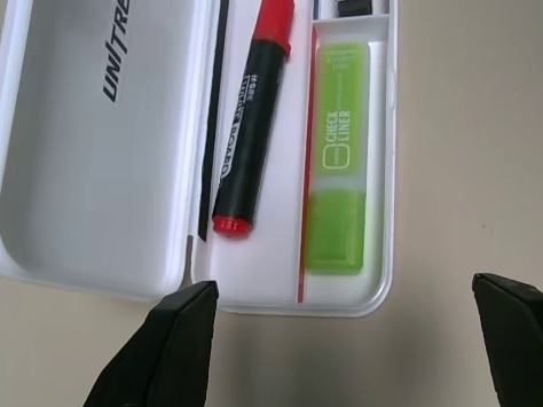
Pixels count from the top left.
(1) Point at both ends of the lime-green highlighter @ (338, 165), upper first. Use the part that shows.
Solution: (340, 42) and (336, 274)
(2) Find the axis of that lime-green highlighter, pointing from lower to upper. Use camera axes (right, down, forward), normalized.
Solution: [0.05, -0.95, 0.32]
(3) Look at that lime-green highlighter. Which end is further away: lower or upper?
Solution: The upper end
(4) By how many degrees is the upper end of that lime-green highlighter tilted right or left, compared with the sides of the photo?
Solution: Right by 1°
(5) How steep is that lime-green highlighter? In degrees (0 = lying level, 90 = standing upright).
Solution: 1°
